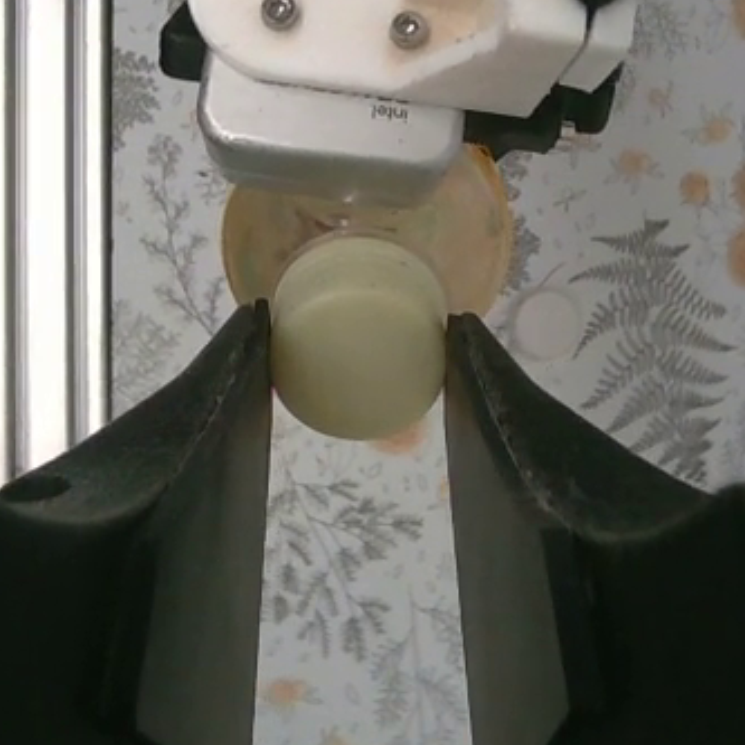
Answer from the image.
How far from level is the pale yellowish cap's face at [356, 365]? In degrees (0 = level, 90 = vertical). 23 deg.
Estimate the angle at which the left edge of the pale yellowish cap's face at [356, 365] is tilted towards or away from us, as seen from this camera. 0 deg.
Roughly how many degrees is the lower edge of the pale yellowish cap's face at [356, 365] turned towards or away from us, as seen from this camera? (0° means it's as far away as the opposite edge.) 29 deg away from us.
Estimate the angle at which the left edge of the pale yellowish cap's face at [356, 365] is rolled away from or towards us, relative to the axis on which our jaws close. 1 deg towards us.
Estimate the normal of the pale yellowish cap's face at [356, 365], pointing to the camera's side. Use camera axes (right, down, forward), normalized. (0.02, 0.48, -0.87)
